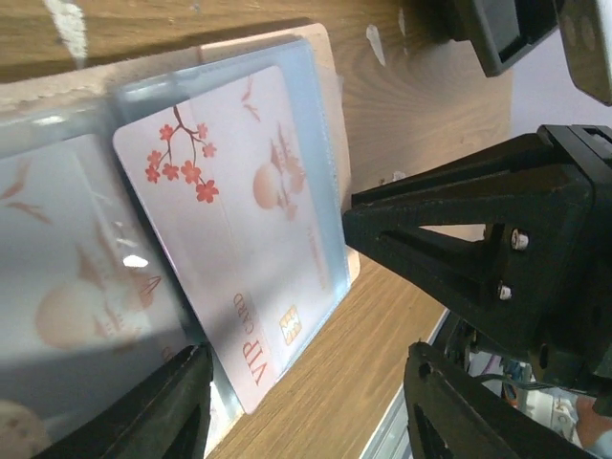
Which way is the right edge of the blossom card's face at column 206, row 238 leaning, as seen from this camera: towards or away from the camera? Away.
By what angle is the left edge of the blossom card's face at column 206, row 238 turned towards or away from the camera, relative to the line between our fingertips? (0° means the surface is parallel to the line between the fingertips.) Towards by 54°.
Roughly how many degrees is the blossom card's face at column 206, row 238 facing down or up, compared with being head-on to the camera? Down by 7°.
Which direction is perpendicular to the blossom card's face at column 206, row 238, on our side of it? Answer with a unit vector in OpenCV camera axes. [0.81, 0.08, -0.58]
